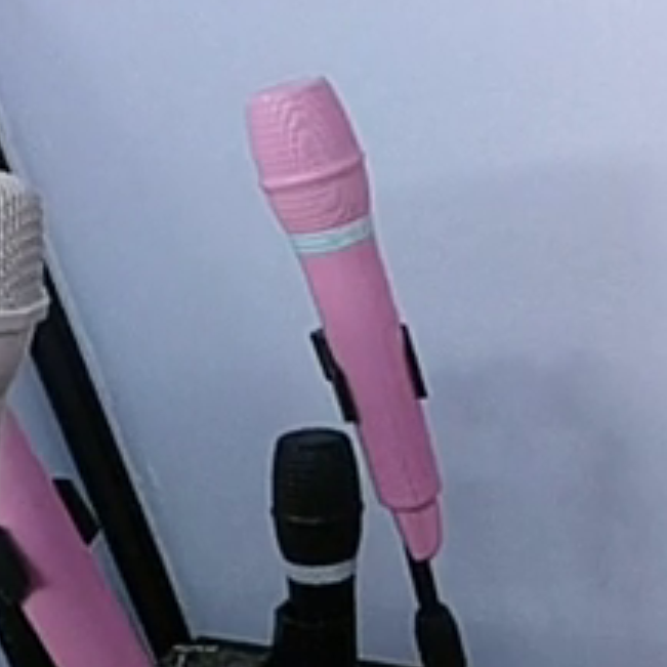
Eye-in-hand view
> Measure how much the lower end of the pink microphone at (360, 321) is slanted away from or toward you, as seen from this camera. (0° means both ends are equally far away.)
24° away from me.
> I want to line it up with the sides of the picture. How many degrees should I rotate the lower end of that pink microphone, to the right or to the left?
Turn it 17° to the left.
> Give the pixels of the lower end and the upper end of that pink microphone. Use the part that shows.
(430, 560) and (281, 84)
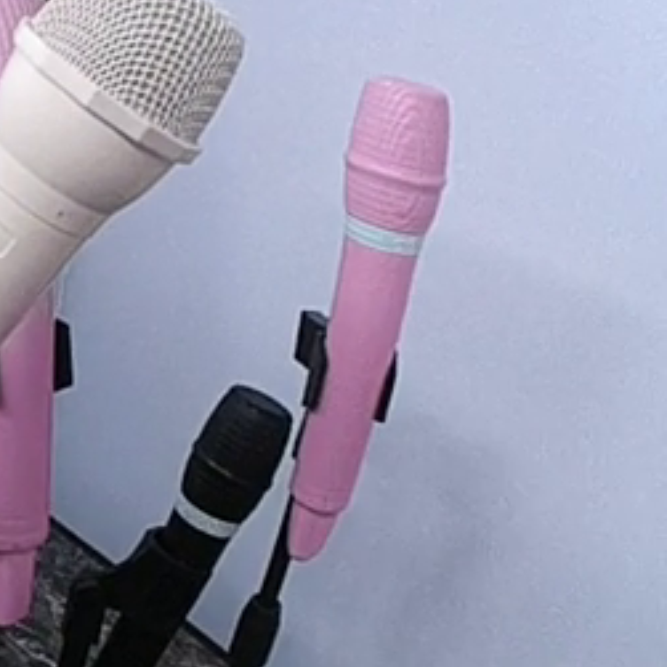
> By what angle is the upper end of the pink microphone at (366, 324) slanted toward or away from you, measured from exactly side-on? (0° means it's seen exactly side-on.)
23° toward me.
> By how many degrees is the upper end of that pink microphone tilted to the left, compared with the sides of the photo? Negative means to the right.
-13
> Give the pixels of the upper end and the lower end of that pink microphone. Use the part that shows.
(411, 82) and (298, 560)
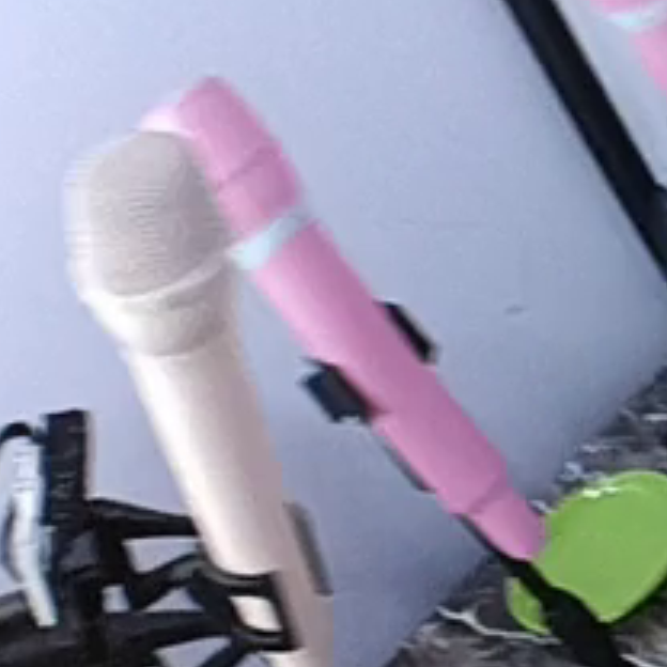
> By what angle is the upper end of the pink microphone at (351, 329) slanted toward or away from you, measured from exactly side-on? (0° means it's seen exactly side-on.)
10° toward me.
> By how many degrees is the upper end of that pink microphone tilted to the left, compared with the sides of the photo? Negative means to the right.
36
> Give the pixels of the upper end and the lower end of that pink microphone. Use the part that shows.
(187, 88) and (532, 558)
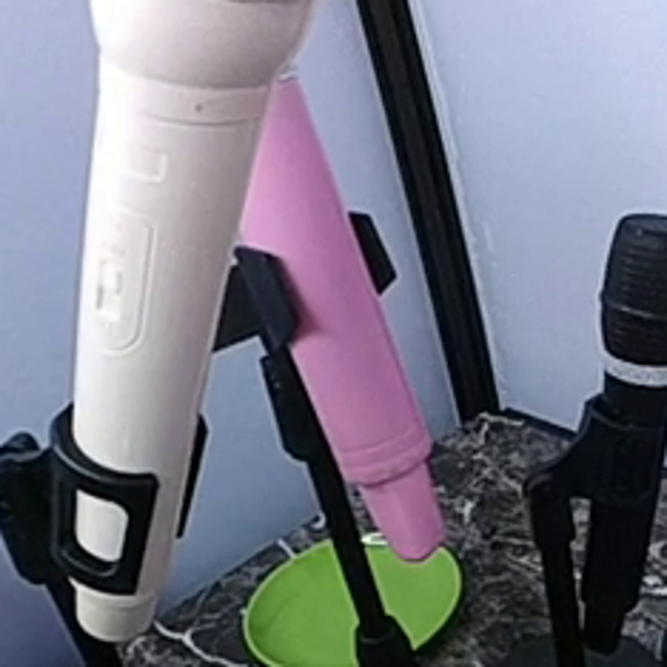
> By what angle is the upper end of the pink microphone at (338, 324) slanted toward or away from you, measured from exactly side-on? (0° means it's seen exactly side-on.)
12° toward me.
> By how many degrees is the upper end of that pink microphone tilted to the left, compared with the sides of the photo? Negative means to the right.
20
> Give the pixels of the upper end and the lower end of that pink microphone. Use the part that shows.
(251, 90) and (422, 559)
